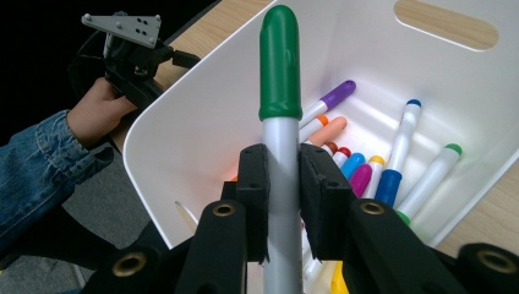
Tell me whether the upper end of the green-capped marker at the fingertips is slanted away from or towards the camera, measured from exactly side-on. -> away
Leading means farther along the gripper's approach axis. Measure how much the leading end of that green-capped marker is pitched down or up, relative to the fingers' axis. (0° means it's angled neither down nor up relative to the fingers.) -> up by 67 degrees
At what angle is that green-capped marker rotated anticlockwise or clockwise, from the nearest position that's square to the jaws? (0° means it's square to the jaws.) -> clockwise by 1 degree
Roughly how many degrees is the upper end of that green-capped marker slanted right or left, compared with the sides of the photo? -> right by 1 degree
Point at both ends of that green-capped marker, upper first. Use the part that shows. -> (281,5) and (279,120)
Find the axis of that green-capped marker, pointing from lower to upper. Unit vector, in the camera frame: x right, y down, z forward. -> x=0.02, y=-1.00, z=0.09
